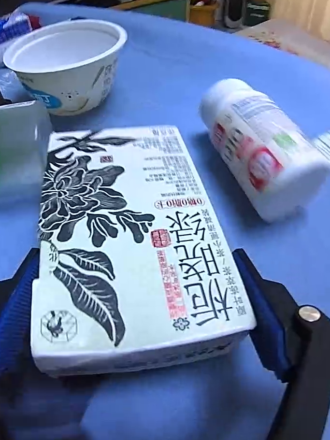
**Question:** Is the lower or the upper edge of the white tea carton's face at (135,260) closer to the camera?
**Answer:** The lower edge.

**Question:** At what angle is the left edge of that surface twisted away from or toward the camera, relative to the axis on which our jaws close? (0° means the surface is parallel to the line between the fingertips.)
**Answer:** 0 degrees.

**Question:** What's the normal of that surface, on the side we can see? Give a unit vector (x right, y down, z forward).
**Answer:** (0.08, -0.62, -0.78)

